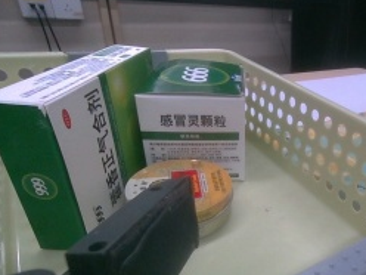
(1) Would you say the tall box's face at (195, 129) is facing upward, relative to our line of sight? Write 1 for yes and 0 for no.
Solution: 0
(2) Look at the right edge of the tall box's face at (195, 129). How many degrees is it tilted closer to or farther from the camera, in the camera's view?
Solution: closer by 5°
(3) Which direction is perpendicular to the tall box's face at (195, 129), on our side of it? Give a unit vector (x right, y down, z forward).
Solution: x=-0.11, y=0.45, z=-0.89
